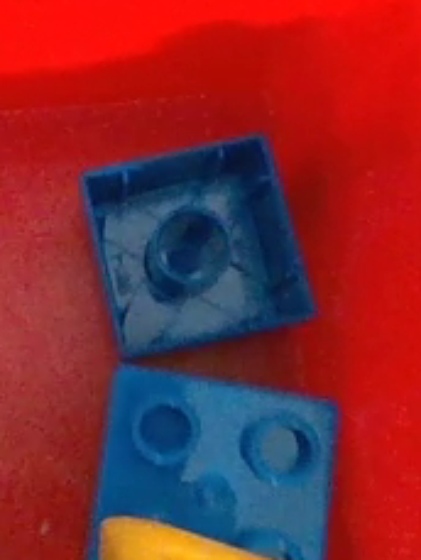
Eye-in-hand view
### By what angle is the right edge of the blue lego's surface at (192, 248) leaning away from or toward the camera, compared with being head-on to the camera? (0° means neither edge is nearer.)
5° away from the camera.

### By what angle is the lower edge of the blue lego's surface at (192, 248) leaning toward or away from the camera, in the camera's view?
8° toward the camera.

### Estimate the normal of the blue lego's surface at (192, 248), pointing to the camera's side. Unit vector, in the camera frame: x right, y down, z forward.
[0.10, -0.10, -0.99]

